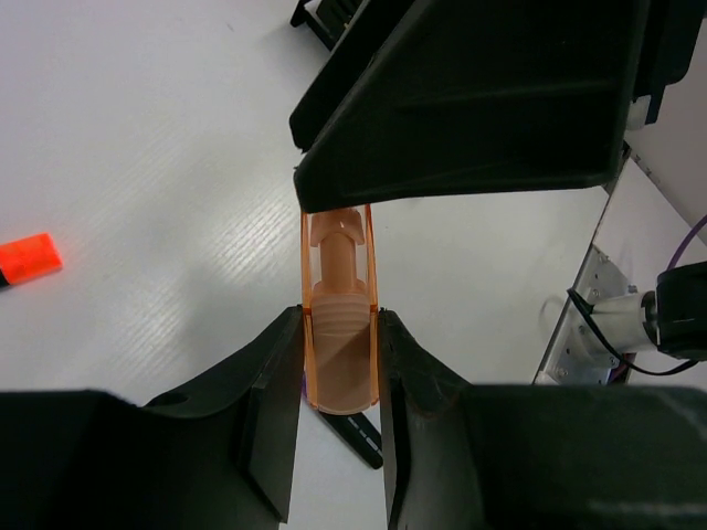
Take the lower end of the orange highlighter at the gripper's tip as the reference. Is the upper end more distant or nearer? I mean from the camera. nearer
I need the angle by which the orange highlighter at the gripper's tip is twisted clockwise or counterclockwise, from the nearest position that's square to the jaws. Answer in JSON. {"direction": "none", "degrees": 0}
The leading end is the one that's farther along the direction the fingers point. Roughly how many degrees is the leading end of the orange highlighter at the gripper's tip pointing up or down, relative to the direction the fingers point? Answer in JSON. {"direction": "up", "degrees": 58}
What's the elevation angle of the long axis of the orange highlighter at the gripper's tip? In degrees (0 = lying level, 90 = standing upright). 29 degrees
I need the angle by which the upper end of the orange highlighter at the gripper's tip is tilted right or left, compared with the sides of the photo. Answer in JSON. {"direction": "left", "degrees": 1}
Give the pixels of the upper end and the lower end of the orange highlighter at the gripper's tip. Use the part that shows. [336, 206] and [342, 414]
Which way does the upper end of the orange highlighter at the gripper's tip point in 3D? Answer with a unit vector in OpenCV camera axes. [-0.01, -0.95, -0.30]
